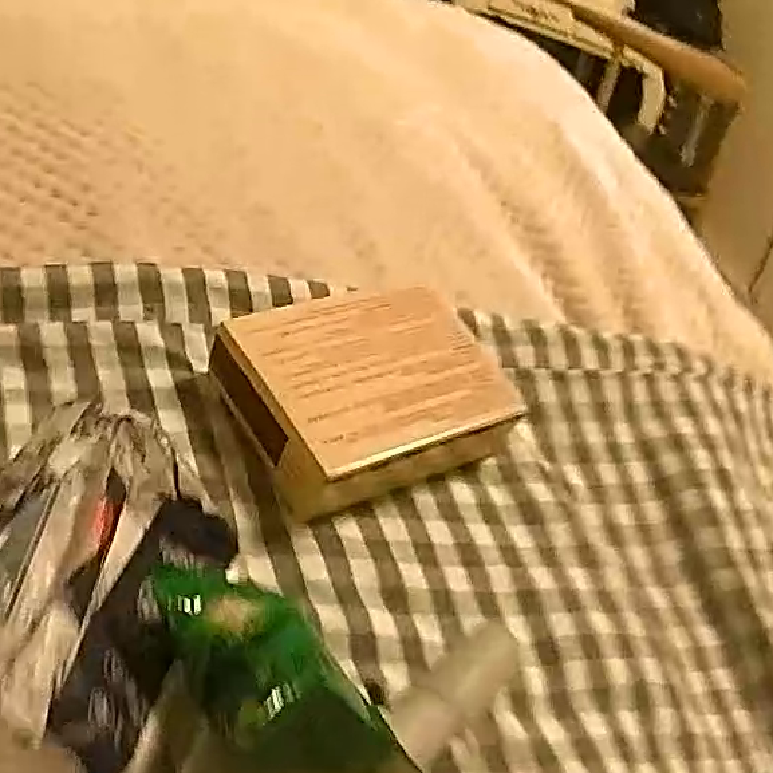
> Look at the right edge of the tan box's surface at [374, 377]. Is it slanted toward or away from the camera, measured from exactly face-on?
Away from the camera
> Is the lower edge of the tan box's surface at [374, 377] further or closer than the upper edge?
Closer
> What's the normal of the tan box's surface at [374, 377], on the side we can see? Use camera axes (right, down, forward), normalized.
[0.36, -0.62, -0.69]
